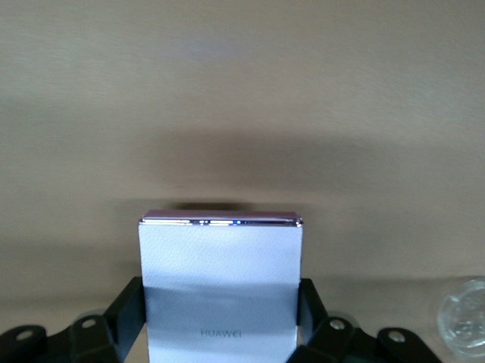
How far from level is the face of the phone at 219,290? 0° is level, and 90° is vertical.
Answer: 7°
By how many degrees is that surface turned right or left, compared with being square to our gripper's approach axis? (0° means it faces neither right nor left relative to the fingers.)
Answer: left by 1°
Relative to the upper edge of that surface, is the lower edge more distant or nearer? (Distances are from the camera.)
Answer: more distant
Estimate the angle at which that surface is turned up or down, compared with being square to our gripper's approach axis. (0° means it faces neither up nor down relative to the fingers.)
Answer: down by 3°
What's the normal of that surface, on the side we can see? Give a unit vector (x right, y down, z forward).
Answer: x=-0.01, y=0.17, z=-0.99
